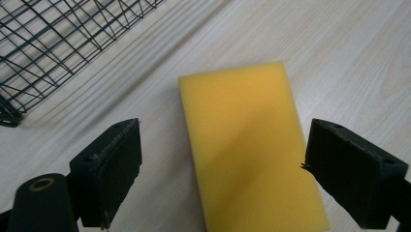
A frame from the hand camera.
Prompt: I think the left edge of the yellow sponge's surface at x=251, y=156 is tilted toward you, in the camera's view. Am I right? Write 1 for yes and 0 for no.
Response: 1

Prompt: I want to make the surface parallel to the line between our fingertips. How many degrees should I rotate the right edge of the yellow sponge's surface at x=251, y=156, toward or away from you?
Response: Turn it toward me by 5°.

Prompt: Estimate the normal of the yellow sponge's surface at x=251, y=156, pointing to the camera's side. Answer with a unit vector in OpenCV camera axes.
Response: x=0.08, y=-0.15, z=-0.99

